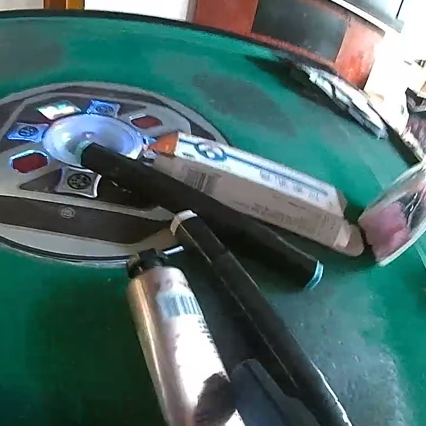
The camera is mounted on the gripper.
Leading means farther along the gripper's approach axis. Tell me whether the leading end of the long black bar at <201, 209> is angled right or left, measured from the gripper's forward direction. Left
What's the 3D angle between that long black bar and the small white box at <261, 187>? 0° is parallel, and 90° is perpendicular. 16°
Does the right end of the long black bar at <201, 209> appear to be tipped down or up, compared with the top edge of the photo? Down
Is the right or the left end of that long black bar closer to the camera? Right
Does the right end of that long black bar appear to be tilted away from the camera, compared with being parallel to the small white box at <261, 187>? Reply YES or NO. NO
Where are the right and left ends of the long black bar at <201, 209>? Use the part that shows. <319, 279> and <77, 149>
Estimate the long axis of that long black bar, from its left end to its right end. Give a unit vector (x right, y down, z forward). (0.88, 0.47, -0.10)
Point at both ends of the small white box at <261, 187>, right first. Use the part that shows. <367, 240> and <149, 145>
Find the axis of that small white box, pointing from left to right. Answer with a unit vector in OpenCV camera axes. (0.93, 0.35, 0.16)
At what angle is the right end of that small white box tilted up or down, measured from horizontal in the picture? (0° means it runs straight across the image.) 24° down
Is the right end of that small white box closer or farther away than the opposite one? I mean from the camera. Farther away
